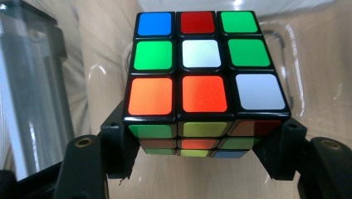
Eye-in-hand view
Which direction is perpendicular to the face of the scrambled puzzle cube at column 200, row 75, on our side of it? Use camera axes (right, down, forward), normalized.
(-0.03, -0.45, -0.89)
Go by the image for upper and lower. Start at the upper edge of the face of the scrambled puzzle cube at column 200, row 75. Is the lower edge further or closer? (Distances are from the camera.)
Closer
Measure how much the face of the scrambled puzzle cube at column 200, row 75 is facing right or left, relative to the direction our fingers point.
Left by 3°
